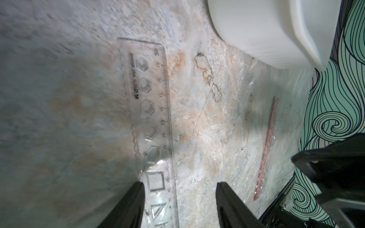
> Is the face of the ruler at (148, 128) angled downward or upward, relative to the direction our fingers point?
upward
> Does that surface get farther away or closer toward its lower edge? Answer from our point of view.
farther away
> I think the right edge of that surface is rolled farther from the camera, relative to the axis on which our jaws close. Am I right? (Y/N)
Y
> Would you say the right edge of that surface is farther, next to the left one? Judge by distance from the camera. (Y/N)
Y
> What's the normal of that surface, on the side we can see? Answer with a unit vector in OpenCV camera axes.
(0.63, 0.14, -0.76)
